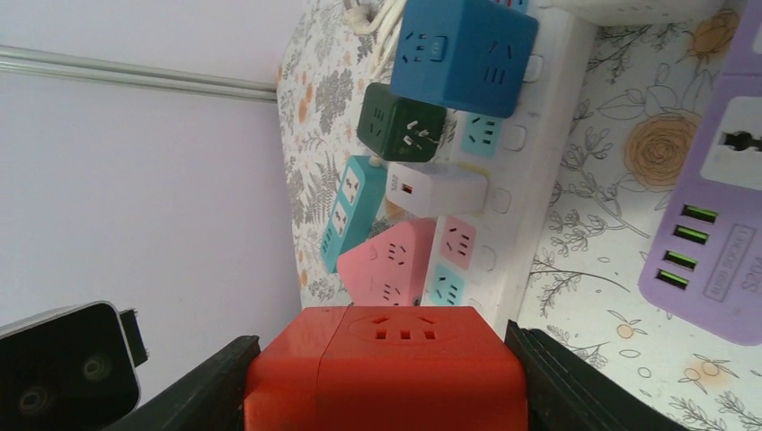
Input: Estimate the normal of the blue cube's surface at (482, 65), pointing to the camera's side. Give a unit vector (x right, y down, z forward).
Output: [0.48, 0.38, -0.79]
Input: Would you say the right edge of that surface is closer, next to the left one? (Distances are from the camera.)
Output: no
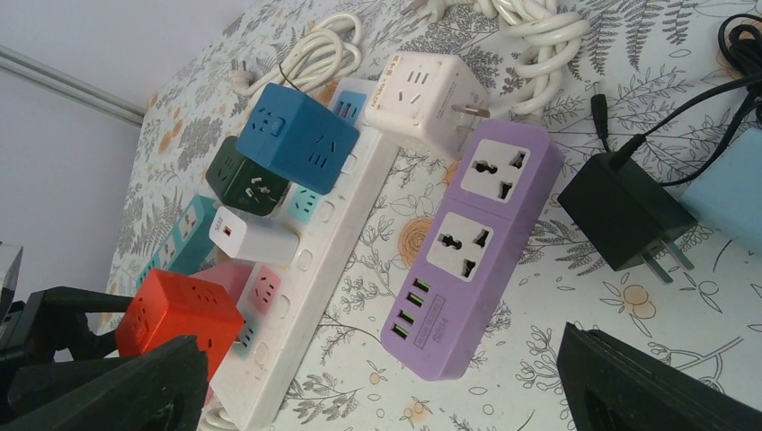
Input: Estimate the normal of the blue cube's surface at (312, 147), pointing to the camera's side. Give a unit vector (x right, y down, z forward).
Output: [0.64, 0.38, -0.67]
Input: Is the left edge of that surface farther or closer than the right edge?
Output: closer
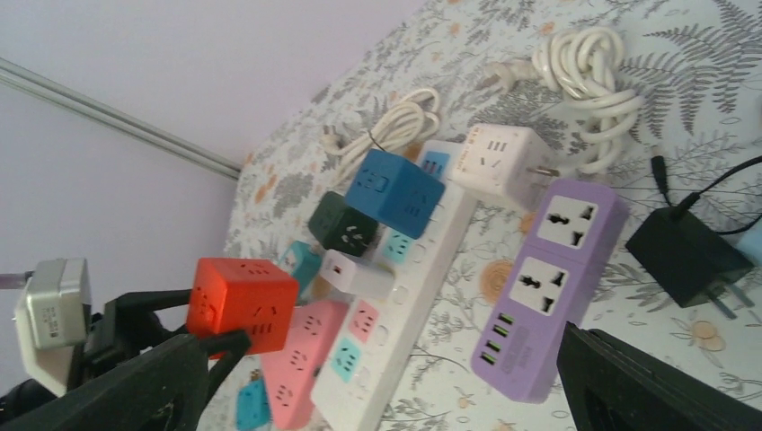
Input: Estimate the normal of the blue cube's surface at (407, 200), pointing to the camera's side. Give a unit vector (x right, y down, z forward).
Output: [0.54, 0.29, -0.79]
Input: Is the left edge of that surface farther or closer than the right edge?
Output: closer
